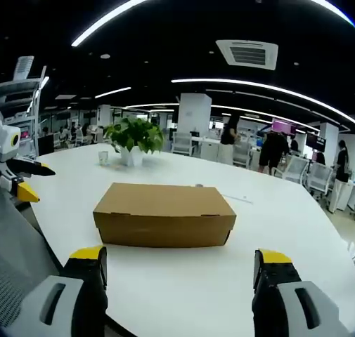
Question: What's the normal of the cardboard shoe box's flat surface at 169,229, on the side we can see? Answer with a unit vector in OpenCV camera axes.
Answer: (0.09, 0.31, -0.95)

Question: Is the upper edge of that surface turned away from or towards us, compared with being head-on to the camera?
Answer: towards

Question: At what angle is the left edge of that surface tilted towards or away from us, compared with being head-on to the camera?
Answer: towards by 4 degrees

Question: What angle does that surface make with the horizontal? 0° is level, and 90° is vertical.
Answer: 88 degrees

